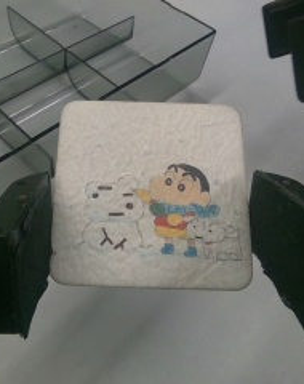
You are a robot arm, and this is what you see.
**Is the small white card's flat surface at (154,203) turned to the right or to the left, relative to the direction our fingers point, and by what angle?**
0°.

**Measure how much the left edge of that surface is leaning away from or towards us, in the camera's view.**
6° towards us.

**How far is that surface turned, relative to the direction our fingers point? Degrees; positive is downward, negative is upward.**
-33

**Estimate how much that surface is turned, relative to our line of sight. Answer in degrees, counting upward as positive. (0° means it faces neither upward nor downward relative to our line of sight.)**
14

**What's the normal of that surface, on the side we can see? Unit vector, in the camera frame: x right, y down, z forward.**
[0.10, -0.27, -0.96]

